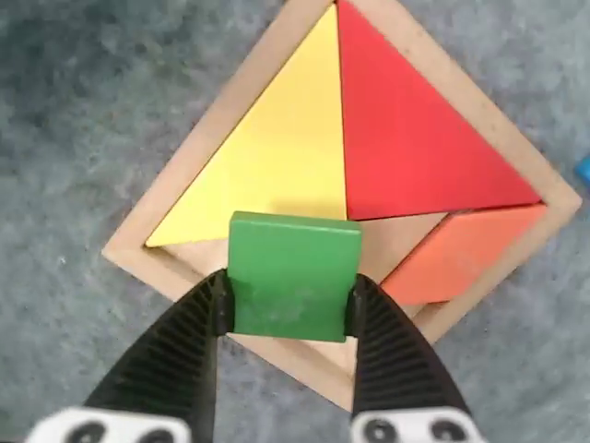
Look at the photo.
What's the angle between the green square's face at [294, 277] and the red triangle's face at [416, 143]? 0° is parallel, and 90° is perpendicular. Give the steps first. Normal (right, down, forward): [-0.02, 0.27, -0.96]
Other normal: [0.12, 0.32, -0.94]
Result: 9°.
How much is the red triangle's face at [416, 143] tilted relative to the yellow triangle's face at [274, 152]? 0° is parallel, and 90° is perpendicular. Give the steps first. Normal (right, down, forward): [0.12, 0.32, -0.94]
Other normal: [0.08, 0.32, -0.94]
Result: 2°.
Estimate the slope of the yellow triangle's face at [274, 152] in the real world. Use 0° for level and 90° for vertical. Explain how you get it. Normal (right, down, forward): [0.08, 0.32, -0.94]
Up: [0.12, 0.34, -0.93]
Result: 2°.
